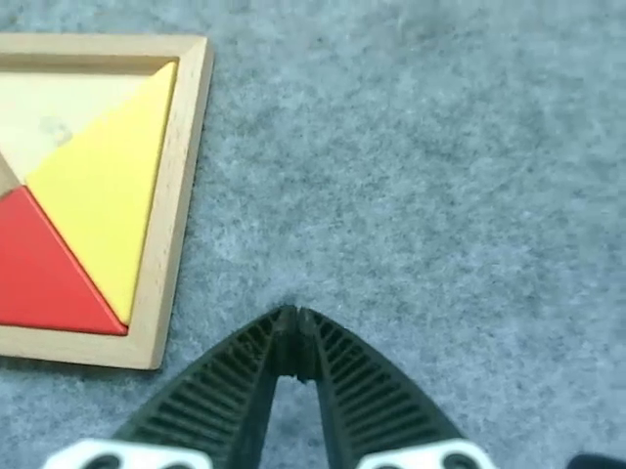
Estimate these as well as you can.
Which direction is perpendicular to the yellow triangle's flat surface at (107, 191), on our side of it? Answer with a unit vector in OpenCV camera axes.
[-0.11, -0.24, -0.97]
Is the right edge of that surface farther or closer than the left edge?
Closer.
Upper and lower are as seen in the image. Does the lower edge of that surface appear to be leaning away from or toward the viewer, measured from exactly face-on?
Toward.
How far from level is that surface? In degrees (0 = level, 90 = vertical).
1°.
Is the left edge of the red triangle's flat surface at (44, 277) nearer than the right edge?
No.
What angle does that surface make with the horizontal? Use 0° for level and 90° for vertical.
1°.
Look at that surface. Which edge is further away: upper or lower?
Upper.
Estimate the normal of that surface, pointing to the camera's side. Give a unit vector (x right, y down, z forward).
[-0.13, -0.23, -0.96]
